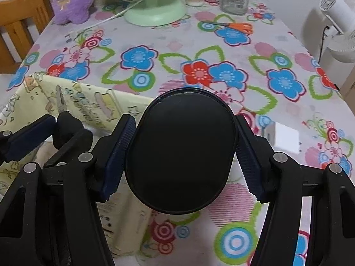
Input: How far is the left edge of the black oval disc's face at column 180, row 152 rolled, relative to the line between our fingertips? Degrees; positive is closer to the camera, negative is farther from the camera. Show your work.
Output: Normal (right, down, forward): x=-0.07, y=-0.31, z=-0.95
Line between the fingertips: x=1.00, y=0.01, z=-0.02
Result: -3
